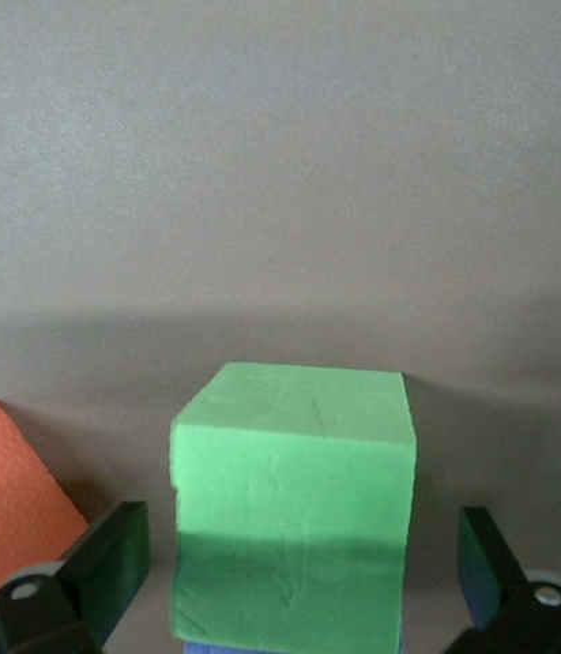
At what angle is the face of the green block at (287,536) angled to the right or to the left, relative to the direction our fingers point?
5 degrees to the left
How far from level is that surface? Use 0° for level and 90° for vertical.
2 degrees
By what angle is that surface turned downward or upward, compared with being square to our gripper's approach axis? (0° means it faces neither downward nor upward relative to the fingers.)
4 degrees downward
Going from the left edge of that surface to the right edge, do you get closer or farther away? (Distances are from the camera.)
closer
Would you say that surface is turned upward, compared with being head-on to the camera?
nope
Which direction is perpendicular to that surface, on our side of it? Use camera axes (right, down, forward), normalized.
[-0.20, 0.15, -0.97]
